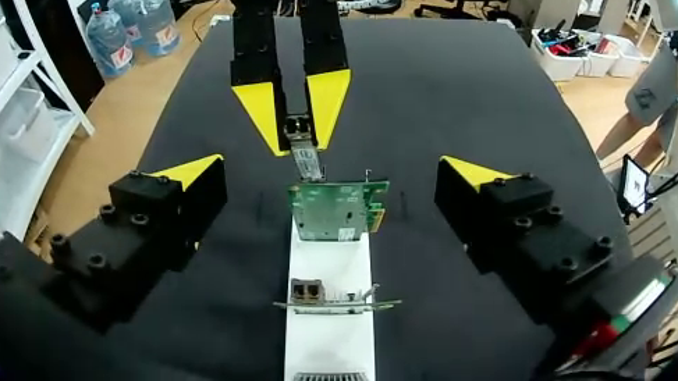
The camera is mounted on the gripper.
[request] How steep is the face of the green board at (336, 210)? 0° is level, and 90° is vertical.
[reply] 90 degrees
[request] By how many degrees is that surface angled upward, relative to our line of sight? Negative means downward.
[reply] -68
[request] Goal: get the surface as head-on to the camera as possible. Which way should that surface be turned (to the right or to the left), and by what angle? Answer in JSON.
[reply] {"turn": "none", "degrees": 0}
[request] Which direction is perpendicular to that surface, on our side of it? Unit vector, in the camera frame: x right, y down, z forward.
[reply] (0.01, 0.90, -0.44)
